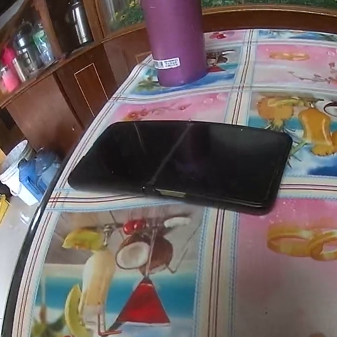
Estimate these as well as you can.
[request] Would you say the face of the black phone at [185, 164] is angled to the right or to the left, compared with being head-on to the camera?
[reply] Left.
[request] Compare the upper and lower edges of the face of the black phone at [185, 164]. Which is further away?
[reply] Upper.
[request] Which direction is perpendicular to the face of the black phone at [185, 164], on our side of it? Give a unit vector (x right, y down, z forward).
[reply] x=-0.26, y=-0.68, z=-0.69
